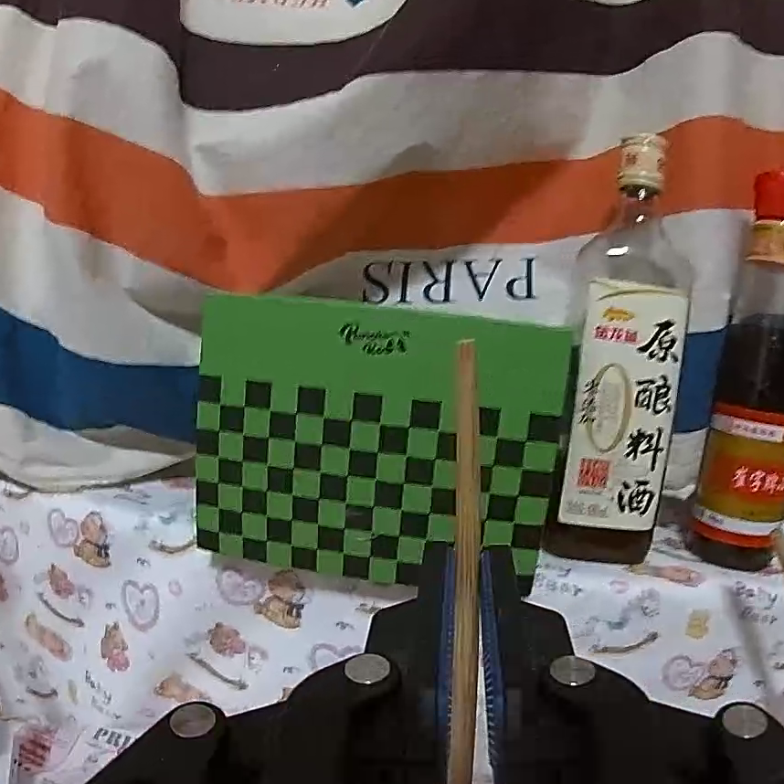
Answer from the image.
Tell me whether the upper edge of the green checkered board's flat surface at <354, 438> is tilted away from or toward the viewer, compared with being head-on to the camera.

Toward

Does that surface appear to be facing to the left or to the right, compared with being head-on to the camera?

Left

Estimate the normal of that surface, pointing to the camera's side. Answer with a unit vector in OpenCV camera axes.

x=-0.13, y=0.13, z=-0.98

